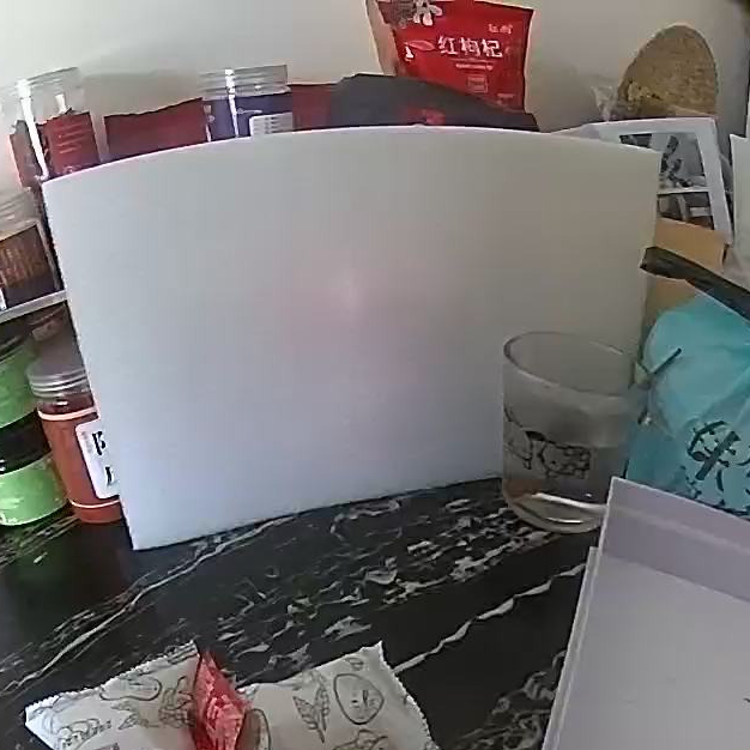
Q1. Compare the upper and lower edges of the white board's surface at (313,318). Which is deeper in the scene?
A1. lower

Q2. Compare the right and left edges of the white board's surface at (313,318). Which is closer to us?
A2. left

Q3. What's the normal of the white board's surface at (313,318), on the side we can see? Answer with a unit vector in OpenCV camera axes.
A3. x=0.29, y=0.31, z=-0.91

